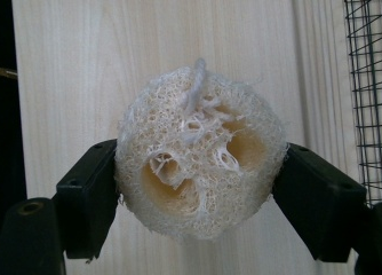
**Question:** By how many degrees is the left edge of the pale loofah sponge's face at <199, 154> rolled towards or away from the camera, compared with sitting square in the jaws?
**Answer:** towards the camera by 6 deg

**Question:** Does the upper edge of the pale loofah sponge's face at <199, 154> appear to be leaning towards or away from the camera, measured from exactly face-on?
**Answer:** towards the camera

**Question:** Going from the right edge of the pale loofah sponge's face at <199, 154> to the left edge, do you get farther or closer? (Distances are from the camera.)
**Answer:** closer

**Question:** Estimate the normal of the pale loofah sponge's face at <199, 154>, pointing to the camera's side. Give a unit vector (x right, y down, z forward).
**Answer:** [0.19, 0.12, -0.97]

